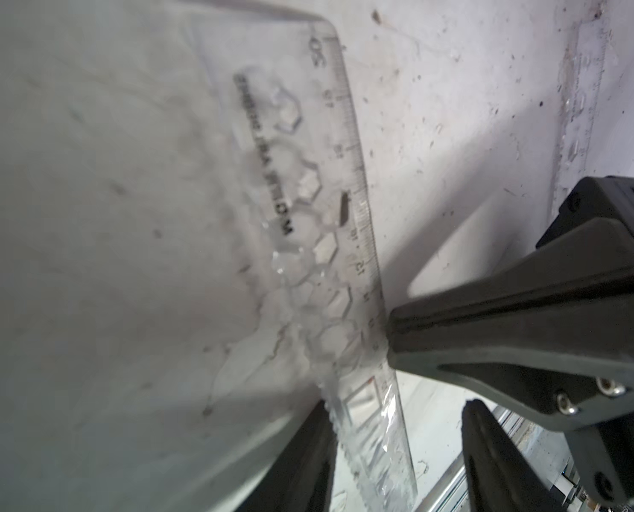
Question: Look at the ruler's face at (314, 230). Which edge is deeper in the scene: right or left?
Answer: right

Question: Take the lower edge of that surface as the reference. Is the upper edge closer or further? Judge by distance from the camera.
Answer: closer

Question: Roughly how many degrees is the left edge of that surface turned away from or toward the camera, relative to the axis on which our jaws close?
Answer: toward by 39°

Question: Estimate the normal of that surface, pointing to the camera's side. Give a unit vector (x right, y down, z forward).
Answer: [0.40, 0.35, -0.85]

